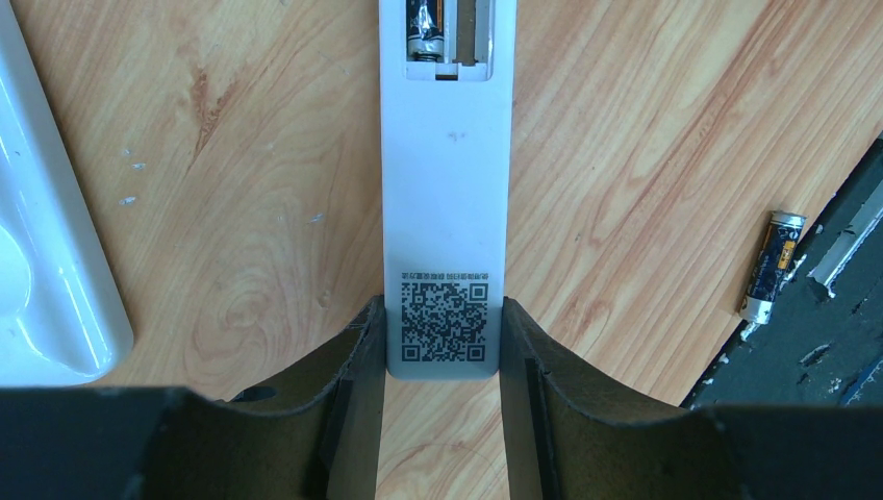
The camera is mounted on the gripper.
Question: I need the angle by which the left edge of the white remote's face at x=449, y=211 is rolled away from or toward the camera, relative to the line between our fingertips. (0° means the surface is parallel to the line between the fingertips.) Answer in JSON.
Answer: {"direction": "toward", "degrees": 4}

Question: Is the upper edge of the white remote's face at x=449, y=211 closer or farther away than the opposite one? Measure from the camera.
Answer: closer

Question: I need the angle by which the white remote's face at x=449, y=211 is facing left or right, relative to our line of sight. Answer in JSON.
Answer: {"direction": "right", "degrees": 4}

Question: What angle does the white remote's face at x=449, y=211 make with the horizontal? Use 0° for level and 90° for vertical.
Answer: 4°

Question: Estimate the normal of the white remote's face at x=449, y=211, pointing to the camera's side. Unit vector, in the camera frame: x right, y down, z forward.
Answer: (0.06, 0.22, -0.97)

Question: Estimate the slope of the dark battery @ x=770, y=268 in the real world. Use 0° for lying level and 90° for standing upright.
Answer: 0°

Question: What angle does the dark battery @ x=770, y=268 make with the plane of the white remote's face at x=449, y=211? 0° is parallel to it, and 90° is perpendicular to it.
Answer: 1°

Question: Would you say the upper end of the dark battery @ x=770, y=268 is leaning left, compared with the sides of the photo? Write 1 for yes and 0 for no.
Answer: 0

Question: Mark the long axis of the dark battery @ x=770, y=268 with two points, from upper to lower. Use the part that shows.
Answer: x=789, y=213 and x=750, y=321

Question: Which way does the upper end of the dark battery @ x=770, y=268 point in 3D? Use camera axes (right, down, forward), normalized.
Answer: (0.18, -0.96, -0.22)

